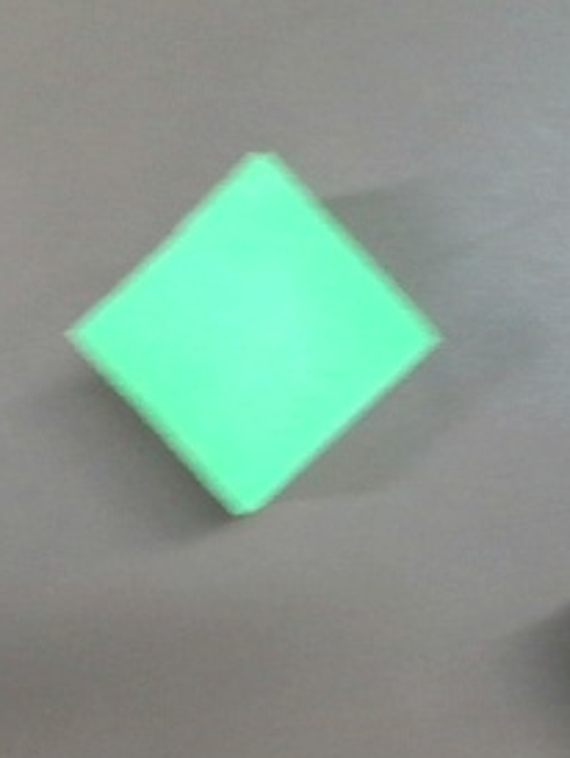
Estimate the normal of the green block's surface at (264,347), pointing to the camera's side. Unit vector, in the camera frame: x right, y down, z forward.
(-0.03, -0.06, -1.00)
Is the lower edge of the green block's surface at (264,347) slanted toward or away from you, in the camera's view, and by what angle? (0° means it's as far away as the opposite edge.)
5° toward
